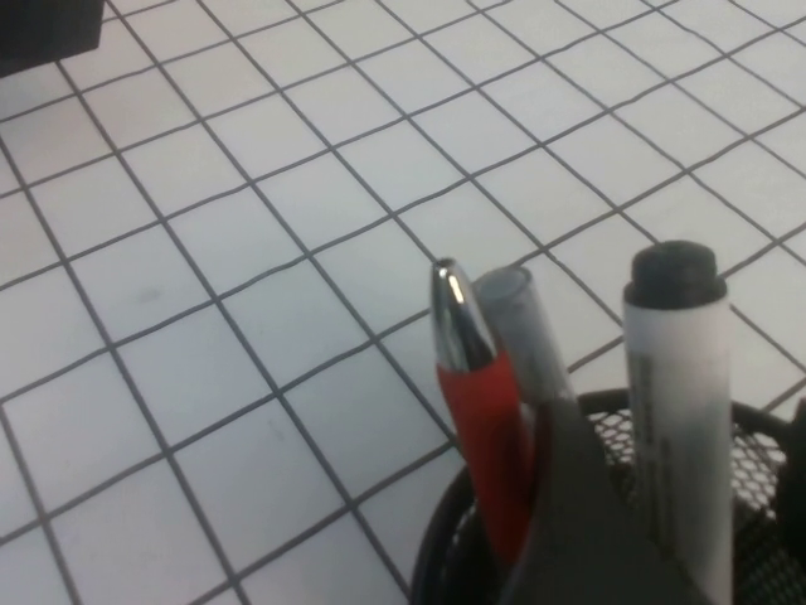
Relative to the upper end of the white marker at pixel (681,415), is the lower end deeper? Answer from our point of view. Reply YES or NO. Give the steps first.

Ends: lower (694,602); upper (669,241)
Axis, upper to lower (right, down, forward): x=0.17, y=0.94, z=0.30
Result: YES

